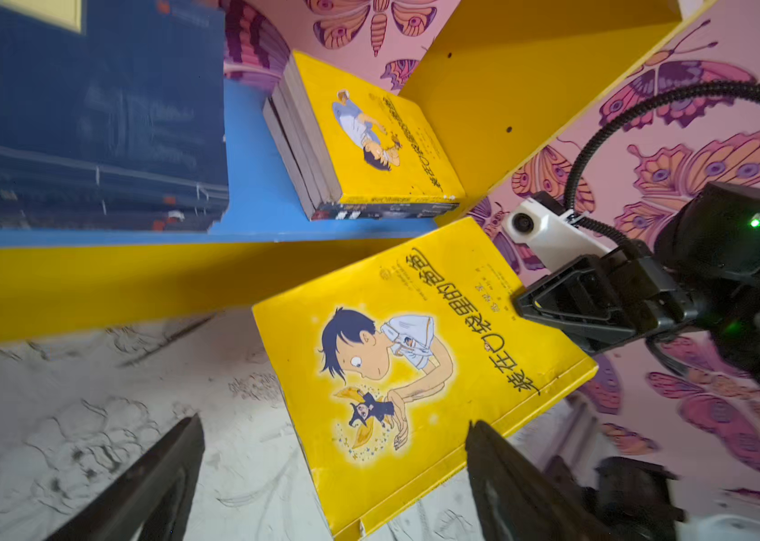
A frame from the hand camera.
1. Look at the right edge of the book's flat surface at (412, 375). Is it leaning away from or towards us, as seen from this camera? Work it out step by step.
Normal (right, down, forward): x=0.23, y=-0.51, z=-0.83
Result: away
